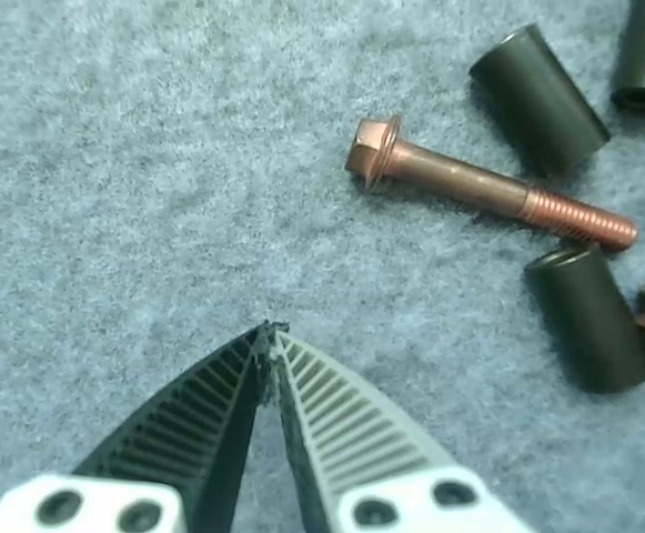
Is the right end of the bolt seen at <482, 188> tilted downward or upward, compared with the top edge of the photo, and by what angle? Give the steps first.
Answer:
Ends: right <634, 240>; left <351, 143>
Result: 19 degrees downward
